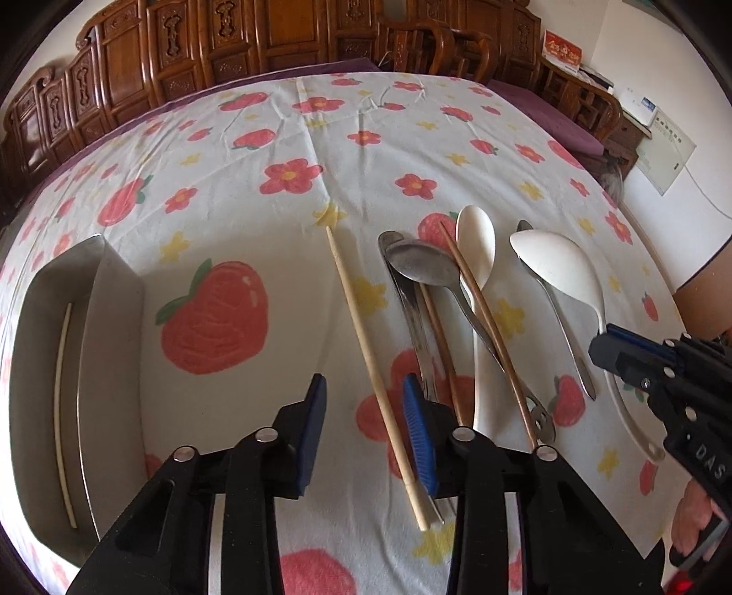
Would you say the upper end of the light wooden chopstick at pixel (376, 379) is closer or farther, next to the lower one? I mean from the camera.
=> farther
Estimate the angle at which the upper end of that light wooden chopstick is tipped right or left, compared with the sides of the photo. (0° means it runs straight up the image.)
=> left by 18°
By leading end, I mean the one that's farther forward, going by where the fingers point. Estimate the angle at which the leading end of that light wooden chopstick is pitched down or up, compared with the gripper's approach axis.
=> up by 48°
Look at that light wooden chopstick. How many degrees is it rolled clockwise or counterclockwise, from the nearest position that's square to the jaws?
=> counterclockwise by 22°
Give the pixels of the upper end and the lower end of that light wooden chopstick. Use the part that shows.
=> (328, 226) and (426, 530)
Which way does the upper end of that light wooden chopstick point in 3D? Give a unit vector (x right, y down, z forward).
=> x=-0.29, y=-0.84, z=0.46
